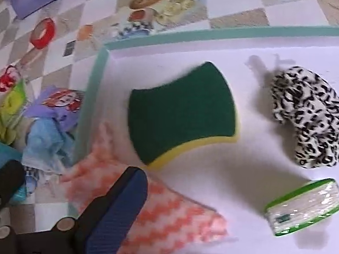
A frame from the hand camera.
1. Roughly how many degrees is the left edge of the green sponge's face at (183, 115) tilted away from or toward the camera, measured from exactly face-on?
19 degrees away
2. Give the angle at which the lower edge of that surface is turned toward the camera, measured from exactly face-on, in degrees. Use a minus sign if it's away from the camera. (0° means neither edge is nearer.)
19
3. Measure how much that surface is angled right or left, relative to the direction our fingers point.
5 degrees left
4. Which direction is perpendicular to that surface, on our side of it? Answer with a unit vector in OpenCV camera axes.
x=-0.36, y=-0.28, z=-0.89
